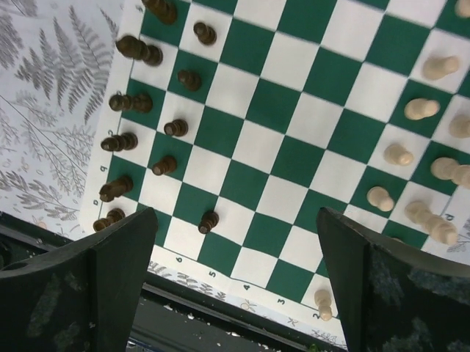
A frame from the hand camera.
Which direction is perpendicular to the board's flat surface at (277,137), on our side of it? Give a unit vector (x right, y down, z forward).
(-0.17, 0.22, -0.96)
